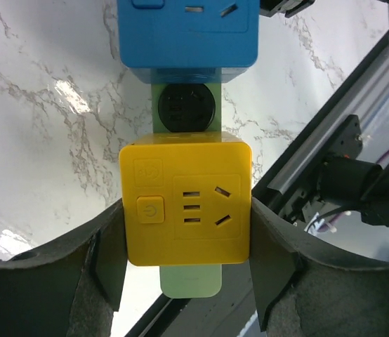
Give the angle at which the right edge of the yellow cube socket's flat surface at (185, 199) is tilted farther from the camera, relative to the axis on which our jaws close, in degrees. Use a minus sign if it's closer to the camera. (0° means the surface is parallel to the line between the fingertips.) 2
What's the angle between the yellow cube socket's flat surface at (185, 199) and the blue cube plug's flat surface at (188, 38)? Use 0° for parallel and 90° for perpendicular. 2°
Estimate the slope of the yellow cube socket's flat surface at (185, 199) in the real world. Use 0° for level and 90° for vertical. 33°
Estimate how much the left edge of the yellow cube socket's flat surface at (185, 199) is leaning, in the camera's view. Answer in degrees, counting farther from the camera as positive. -1
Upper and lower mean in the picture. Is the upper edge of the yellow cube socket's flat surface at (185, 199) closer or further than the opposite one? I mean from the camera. Closer
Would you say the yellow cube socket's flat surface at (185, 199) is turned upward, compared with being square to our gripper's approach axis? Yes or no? Yes
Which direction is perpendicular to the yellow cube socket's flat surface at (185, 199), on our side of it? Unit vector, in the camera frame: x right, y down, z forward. (0.04, 0.20, -0.98)
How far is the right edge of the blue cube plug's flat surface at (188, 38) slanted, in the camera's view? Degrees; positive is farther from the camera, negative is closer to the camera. 2
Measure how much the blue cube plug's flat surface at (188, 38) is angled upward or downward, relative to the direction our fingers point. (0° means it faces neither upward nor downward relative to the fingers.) 37° up
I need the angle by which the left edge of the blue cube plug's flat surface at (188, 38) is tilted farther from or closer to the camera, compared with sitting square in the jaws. 3° closer
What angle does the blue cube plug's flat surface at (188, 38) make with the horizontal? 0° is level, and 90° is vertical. 32°
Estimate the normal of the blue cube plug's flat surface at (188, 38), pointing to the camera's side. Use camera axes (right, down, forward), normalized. (0.06, 0.23, -0.97)
